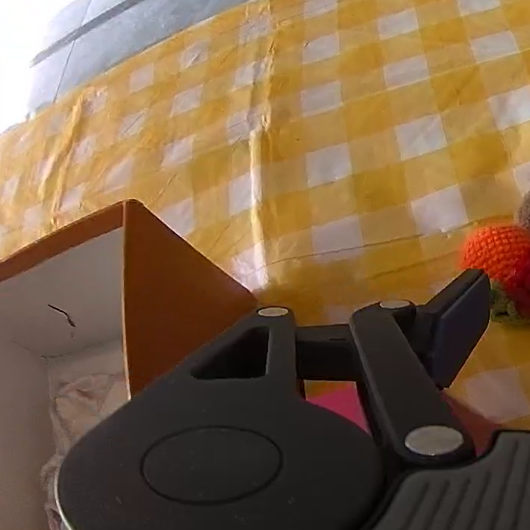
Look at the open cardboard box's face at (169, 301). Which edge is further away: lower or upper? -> The upper edge
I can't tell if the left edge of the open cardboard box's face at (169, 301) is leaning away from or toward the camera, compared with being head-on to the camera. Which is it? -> Toward the camera
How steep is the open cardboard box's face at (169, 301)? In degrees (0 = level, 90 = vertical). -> 90 degrees
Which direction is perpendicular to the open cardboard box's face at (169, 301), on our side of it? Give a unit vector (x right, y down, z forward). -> (0.86, -0.30, -0.40)
